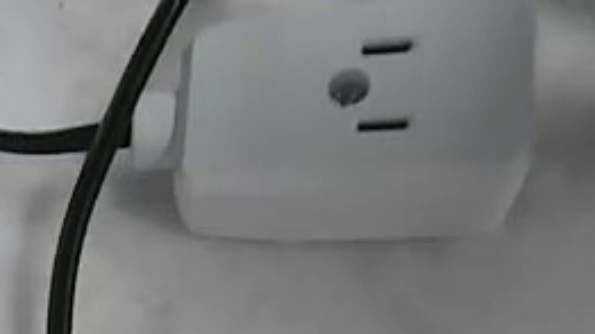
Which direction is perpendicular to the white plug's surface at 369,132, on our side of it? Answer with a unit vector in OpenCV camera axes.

(0.02, -0.41, -0.91)

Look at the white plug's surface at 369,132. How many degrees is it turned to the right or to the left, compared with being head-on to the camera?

4 degrees right

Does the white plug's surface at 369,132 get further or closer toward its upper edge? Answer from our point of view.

further

